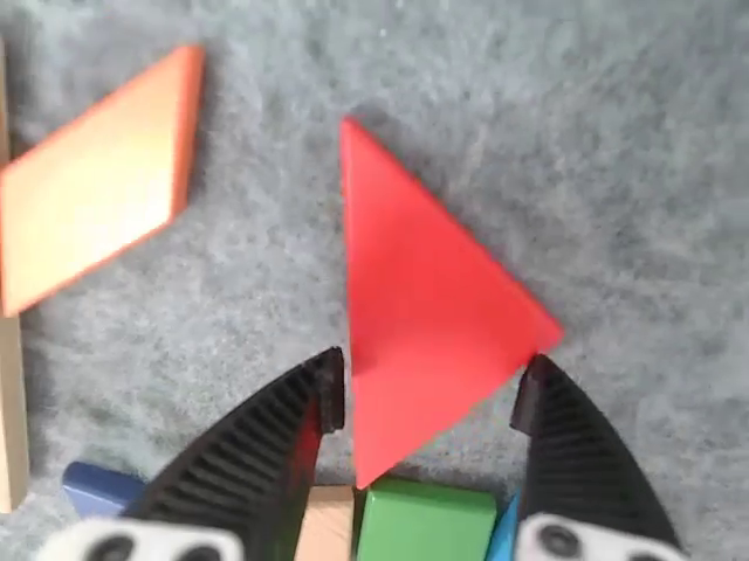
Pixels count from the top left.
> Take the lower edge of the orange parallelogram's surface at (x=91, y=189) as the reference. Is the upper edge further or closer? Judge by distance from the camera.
Closer.
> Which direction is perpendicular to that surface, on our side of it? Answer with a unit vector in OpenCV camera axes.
(-0.05, 0.40, -0.92)
